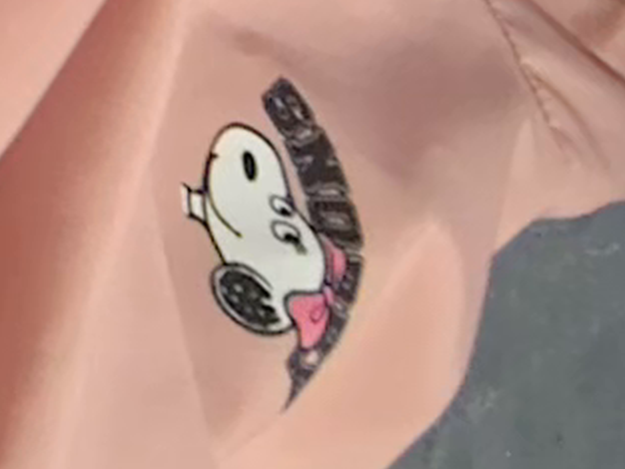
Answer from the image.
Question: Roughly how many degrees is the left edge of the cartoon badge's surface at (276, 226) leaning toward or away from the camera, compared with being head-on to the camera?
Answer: 48 deg toward

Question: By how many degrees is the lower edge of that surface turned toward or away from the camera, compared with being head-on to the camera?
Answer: 4 deg toward

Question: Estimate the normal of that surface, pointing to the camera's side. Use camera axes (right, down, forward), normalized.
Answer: x=0.75, y=-0.04, z=-0.66

